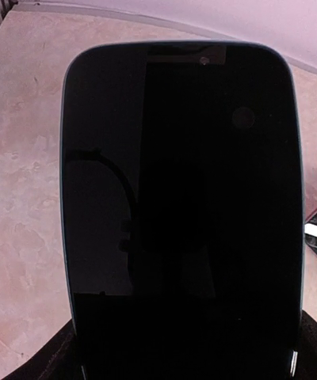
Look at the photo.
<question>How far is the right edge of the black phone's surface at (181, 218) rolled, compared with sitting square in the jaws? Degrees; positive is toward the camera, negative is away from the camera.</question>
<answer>0</answer>
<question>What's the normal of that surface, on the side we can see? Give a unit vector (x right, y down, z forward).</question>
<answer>x=-0.10, y=-0.02, z=-1.00</answer>
